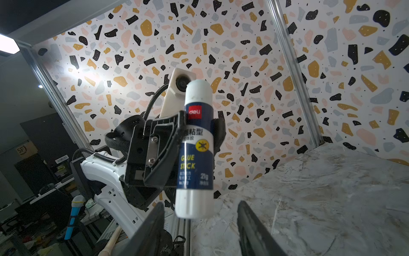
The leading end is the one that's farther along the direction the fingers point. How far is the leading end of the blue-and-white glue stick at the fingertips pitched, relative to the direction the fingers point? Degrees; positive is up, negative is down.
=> 45
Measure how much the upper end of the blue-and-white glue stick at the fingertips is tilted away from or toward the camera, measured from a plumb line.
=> away from the camera by 28 deg
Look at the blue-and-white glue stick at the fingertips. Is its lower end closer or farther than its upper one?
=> closer
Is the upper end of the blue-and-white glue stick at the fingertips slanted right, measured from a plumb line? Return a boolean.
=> true
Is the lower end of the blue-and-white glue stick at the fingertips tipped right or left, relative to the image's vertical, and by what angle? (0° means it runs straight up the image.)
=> left by 2 deg
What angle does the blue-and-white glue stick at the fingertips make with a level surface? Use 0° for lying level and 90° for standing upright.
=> 52 deg
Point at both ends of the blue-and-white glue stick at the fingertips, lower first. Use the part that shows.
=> column 194, row 218 and column 200, row 79
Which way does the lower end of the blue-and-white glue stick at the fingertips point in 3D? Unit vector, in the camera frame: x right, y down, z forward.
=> [-0.02, 0.95, -0.31]
